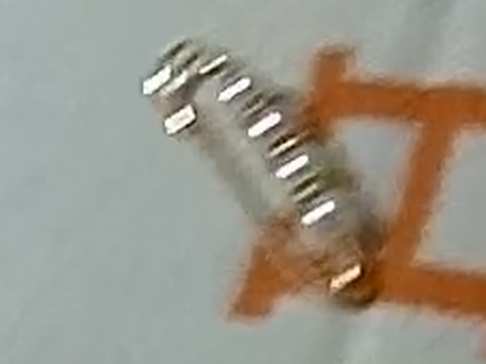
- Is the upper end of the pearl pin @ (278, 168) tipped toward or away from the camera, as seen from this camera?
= Away from the camera
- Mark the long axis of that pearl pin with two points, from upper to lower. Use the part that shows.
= (172, 46) and (383, 290)
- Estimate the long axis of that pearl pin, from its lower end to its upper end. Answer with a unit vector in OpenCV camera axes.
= (-0.50, -0.60, 0.63)
